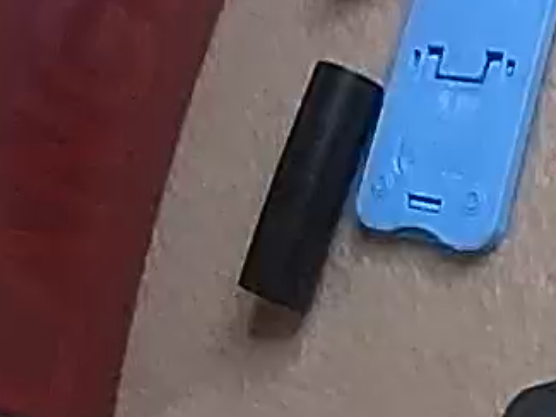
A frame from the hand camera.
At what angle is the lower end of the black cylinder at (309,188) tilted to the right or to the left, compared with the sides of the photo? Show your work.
Ends: lower (271,308); upper (352,69)
Result: To the left by 19 degrees.
